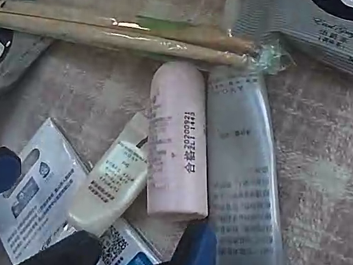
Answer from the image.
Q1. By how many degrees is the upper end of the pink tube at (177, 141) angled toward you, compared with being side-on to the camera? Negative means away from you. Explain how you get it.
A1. Ends: upper (180, 61); lower (178, 221)
Axis, lower to upper (right, down, forward): [0.02, -0.95, 0.32]
Result: -18

